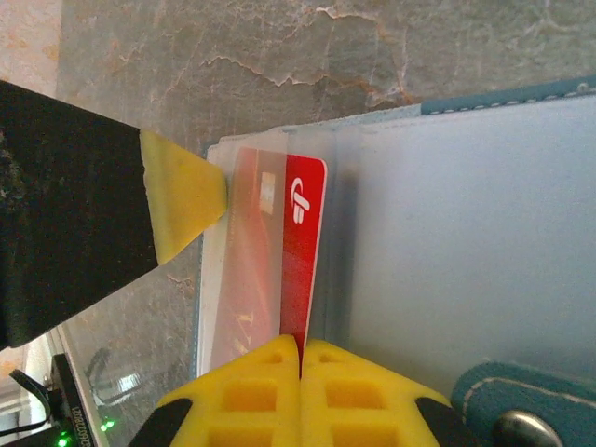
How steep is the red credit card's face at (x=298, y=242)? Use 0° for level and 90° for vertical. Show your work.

Normal (right, down, forward): (-0.89, 0.03, -0.46)
Up: (-0.72, 0.03, -0.69)
Result: 16 degrees

